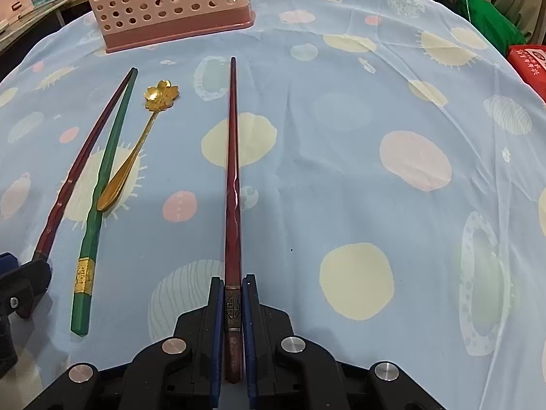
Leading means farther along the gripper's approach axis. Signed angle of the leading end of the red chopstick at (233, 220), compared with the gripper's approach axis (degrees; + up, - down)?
39
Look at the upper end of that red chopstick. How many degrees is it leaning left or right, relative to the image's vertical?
0 degrees.
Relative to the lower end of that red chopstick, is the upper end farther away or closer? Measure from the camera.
Farther away.
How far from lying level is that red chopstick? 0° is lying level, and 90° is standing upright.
2 degrees.
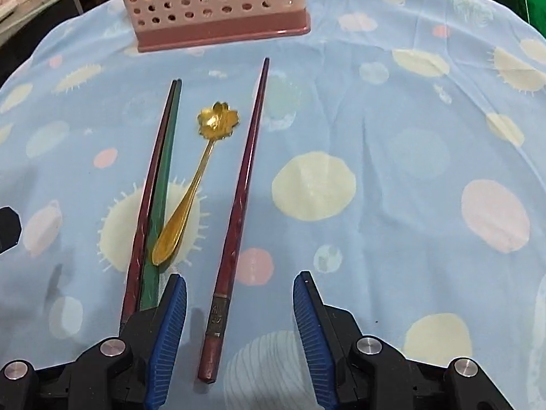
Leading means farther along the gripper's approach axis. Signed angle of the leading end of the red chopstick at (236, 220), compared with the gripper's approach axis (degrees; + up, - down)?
40
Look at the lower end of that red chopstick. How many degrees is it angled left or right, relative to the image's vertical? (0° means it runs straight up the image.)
11 degrees left.
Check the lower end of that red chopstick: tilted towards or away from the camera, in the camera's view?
Towards the camera.
